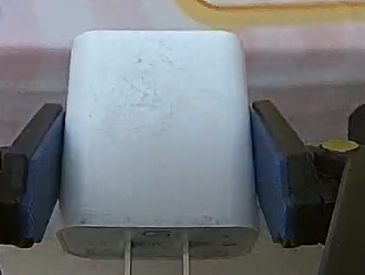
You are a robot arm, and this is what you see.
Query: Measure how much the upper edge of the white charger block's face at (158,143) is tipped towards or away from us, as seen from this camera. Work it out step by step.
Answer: Normal (right, down, forward): x=0.01, y=-0.44, z=-0.90
Result: 26 degrees away
